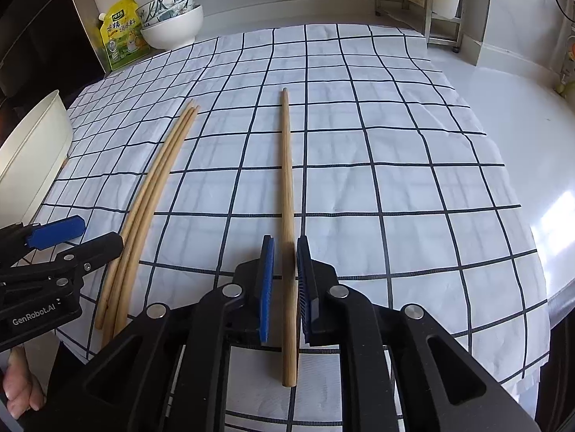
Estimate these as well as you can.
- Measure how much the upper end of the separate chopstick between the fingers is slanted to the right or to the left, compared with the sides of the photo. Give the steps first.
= Ends: upper column 284, row 88; lower column 291, row 386
Result: 1 degree left
